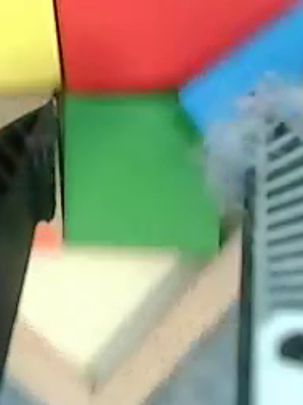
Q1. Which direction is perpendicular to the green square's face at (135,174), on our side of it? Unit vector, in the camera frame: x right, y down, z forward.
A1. [-0.03, 0.35, -0.94]

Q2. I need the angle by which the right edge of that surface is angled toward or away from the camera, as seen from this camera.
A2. 3° toward the camera

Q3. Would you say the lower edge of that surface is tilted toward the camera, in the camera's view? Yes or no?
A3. no

